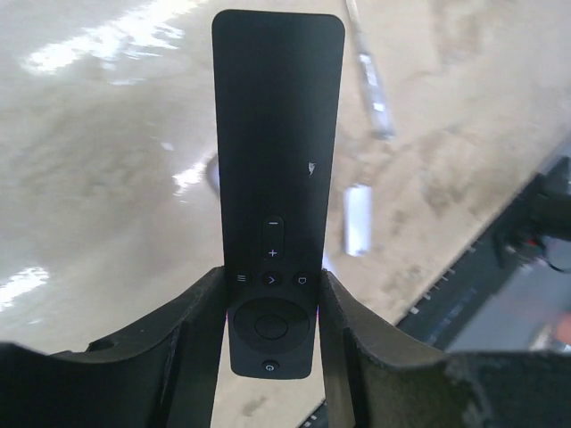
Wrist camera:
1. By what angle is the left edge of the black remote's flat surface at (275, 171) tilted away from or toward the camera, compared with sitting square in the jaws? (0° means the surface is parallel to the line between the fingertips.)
2° away from the camera.
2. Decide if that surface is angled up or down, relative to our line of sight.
Down.
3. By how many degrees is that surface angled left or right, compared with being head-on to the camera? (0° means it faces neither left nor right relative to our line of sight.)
4° left.
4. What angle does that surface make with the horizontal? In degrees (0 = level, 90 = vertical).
36°.
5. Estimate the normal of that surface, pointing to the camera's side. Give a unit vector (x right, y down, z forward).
[-0.04, 0.43, -0.90]
